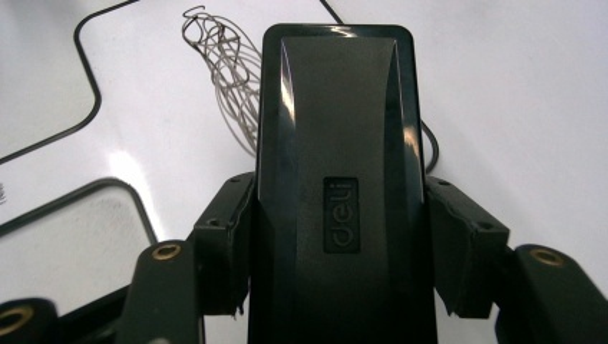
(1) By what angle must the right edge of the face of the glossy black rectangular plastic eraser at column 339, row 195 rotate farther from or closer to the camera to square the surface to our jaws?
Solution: turn it 2 degrees farther from the camera
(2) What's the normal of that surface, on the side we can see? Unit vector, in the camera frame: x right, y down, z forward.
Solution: [-0.03, -0.20, -0.98]
